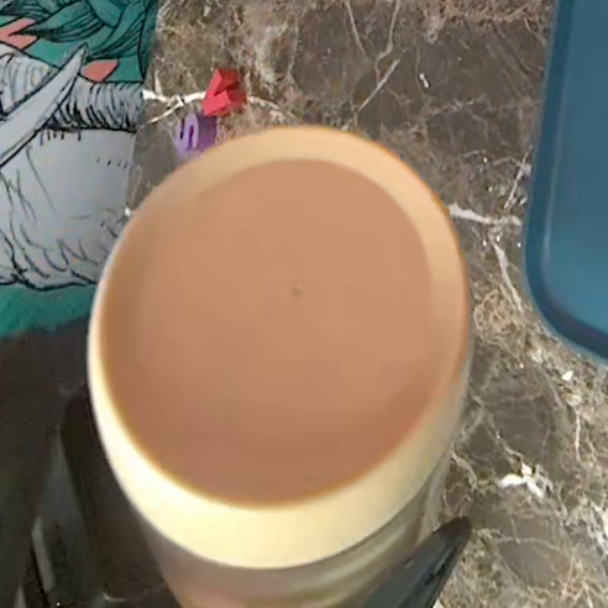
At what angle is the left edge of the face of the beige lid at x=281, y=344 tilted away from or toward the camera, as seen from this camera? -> away by 3°
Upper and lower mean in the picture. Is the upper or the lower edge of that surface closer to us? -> lower
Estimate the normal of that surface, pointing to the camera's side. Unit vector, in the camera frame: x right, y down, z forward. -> [-0.03, -0.43, -0.90]
